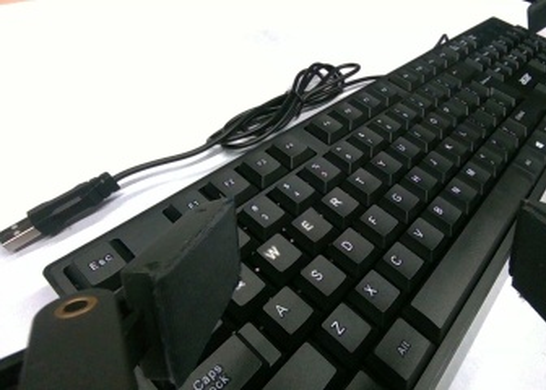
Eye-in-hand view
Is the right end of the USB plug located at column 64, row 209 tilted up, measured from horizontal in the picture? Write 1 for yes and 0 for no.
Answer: 1
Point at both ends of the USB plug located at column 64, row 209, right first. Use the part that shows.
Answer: column 114, row 178 and column 3, row 246
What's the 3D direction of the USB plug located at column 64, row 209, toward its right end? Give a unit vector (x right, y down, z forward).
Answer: [0.71, -0.60, 0.37]
